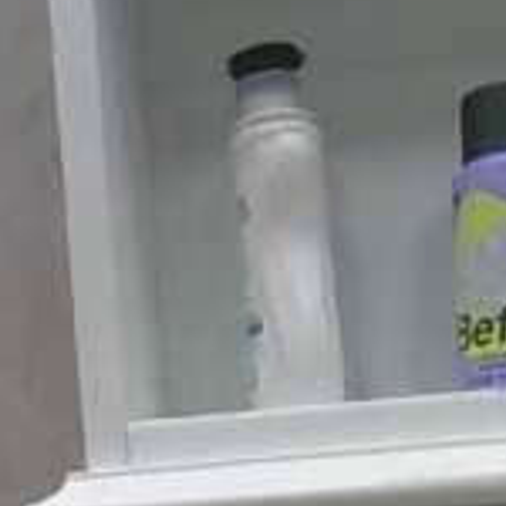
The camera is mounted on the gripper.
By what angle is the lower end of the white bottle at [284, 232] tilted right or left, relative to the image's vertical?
6° right
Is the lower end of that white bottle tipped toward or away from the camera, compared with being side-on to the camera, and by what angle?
16° toward
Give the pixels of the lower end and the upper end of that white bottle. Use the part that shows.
[303, 404] and [264, 44]
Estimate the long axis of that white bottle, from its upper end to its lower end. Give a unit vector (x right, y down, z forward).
[0.12, 0.96, -0.26]
